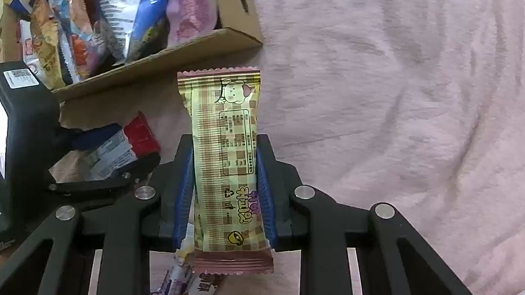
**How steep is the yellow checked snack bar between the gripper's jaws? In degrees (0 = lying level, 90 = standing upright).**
7°

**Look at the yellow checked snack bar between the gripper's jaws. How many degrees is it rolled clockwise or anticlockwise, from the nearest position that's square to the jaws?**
anticlockwise by 4°

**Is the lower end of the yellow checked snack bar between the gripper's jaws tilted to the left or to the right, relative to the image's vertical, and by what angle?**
to the right by 3°

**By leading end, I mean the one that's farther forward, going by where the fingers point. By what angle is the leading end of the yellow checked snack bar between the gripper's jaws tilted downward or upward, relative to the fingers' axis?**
upward by 62°

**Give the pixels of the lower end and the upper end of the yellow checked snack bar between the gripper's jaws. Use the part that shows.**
232,275 and 220,69

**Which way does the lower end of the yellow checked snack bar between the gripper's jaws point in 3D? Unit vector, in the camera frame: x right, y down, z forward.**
x=0.07, y=1.00, z=0.05

